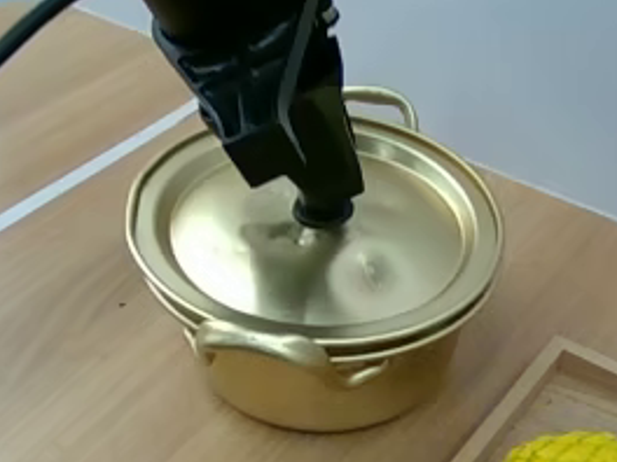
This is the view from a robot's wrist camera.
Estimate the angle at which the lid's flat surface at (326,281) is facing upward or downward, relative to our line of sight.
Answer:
Up by 52 degrees
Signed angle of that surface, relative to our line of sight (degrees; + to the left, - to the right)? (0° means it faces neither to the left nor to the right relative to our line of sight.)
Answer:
0
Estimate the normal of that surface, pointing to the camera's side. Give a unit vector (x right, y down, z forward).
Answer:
(-0.01, -0.82, -0.58)
